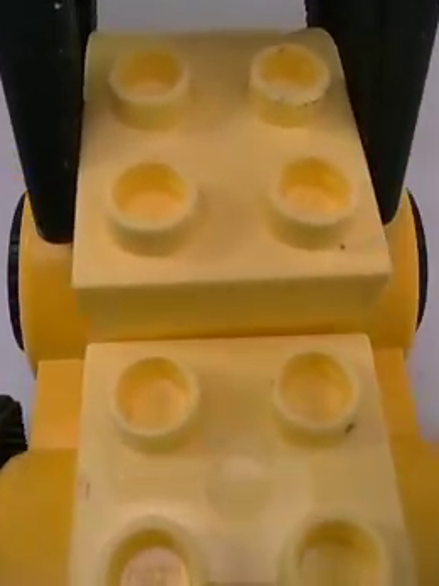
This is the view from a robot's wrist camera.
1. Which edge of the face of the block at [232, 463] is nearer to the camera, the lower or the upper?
the lower edge
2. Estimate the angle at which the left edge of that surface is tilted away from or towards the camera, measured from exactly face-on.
2° towards the camera
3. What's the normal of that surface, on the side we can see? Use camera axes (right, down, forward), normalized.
x=0.01, y=-0.45, z=-0.89
